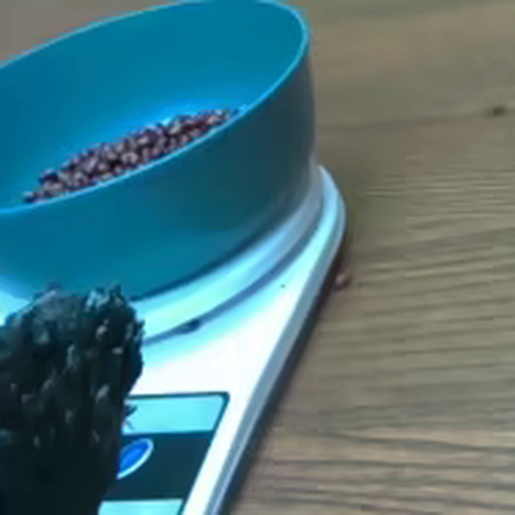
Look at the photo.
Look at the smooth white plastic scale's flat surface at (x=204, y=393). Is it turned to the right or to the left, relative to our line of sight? Left
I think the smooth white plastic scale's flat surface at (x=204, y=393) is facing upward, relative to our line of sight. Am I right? Yes
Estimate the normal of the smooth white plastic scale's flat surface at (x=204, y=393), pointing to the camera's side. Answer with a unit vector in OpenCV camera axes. (-0.33, -0.71, -0.63)
